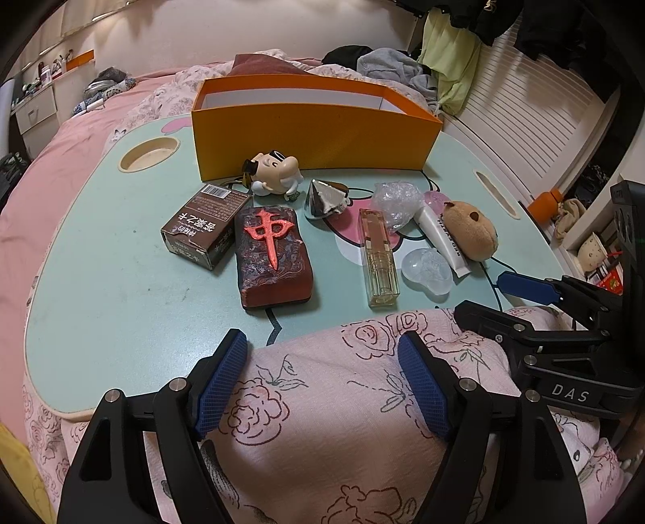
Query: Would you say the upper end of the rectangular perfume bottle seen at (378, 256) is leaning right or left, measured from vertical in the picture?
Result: left
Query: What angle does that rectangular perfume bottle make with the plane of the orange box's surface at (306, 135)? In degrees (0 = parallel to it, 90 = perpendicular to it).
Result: 74 degrees
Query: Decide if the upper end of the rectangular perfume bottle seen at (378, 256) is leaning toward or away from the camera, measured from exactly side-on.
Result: away
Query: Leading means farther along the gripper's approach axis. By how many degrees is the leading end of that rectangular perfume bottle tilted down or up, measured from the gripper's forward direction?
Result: 43 degrees up
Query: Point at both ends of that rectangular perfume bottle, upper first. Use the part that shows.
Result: (370, 207) and (385, 305)
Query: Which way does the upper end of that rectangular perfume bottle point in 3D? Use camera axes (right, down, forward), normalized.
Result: (0.00, -0.83, 0.56)
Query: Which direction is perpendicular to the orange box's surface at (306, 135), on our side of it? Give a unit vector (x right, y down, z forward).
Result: (0.29, 0.80, -0.52)
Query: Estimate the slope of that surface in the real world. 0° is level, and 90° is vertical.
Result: 89 degrees
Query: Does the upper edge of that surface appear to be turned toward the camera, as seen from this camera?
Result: yep
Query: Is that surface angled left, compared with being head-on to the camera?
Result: nope
